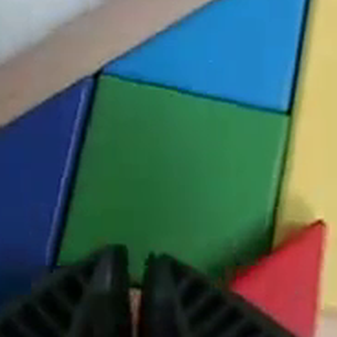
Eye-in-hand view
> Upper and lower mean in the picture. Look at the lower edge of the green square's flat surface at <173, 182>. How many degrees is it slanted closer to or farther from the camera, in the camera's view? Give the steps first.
Normal (right, down, forward): x=0.09, y=-0.18, z=-0.98
Result: Closer by 9°
